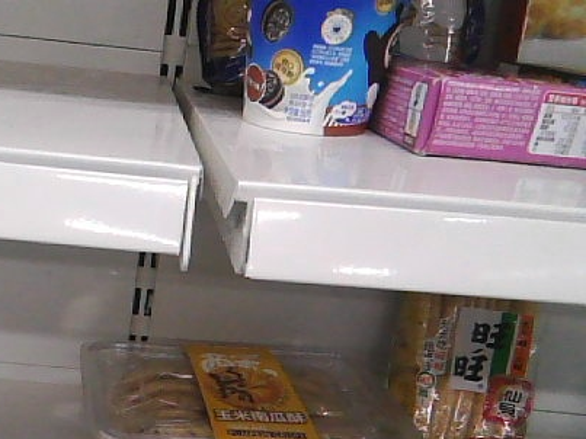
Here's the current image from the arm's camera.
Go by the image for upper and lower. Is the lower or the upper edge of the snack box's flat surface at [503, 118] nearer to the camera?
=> upper
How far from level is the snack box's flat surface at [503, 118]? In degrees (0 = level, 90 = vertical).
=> 88°
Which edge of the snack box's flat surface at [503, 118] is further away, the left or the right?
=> right
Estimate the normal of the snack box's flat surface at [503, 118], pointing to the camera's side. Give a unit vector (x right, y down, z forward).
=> [0.18, 0.26, -0.95]
